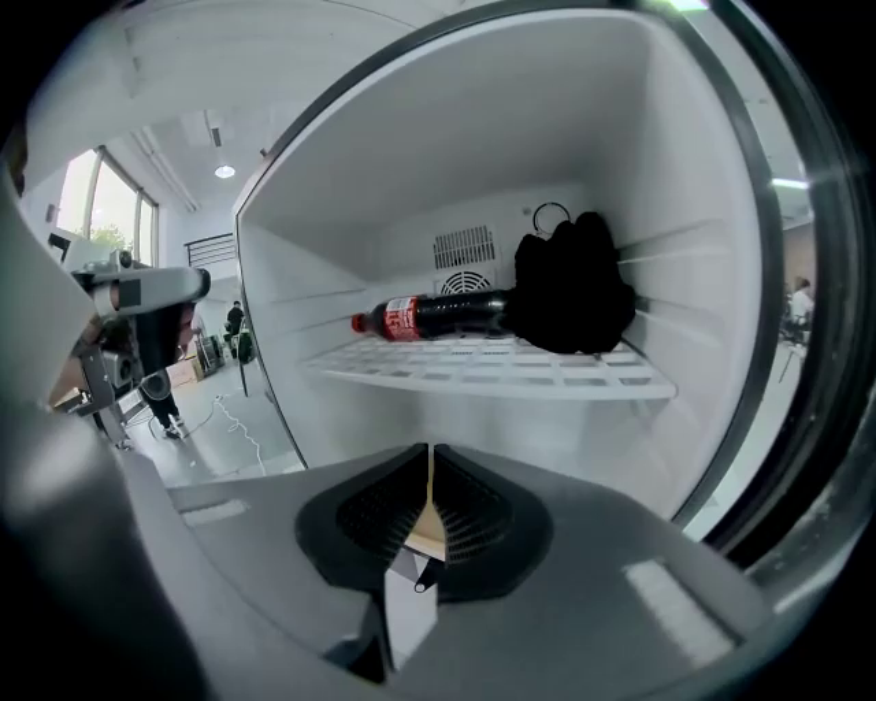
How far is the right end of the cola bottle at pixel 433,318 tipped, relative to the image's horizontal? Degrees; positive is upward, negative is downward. 6
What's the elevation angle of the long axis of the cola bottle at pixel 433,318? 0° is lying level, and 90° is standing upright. 0°
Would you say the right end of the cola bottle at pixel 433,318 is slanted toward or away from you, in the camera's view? Toward
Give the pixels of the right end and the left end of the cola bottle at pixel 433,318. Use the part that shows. 515,310 and 351,327
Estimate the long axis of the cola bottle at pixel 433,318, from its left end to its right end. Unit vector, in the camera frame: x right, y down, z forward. x=0.93, y=-0.04, z=-0.36
